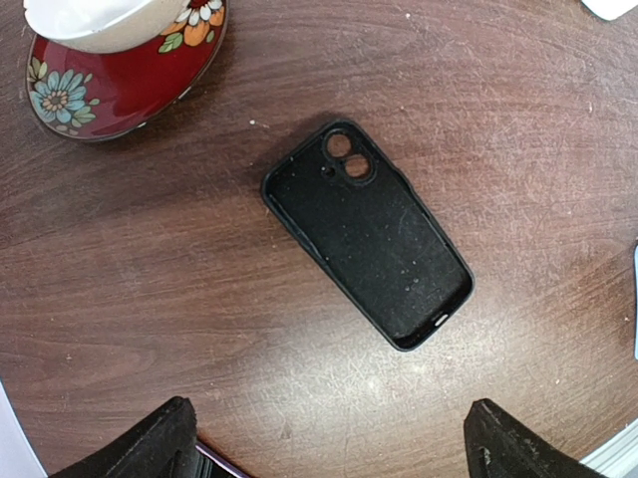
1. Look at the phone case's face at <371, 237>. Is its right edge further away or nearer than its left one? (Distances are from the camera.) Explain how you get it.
Normal (right, down, forward): x=0.11, y=0.06, z=-0.99
Result: Further away
